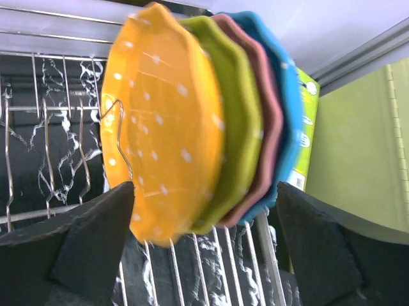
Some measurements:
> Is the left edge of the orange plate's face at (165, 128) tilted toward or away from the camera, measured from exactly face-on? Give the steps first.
Normal (right, down, forward): [-0.78, 0.06, -0.62]
Result: away
